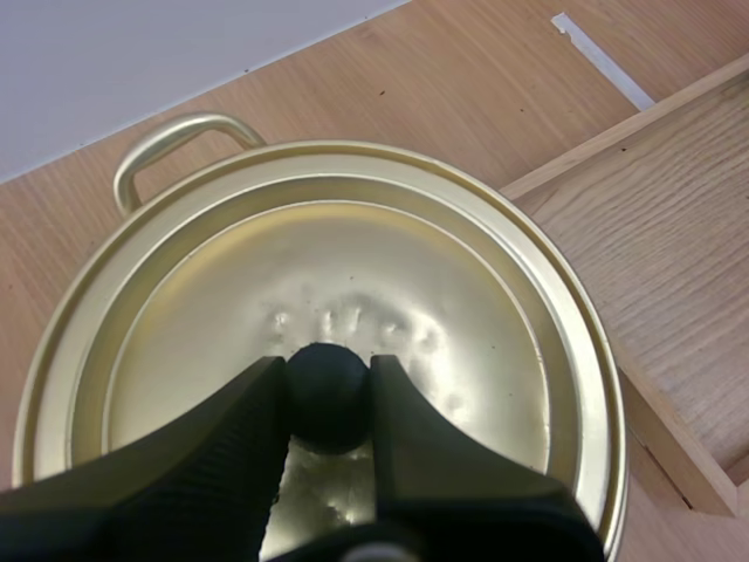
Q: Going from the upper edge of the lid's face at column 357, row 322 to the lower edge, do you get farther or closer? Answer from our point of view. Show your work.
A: Normal (right, down, forward): x=0.02, y=-0.27, z=-0.96
Result: Closer
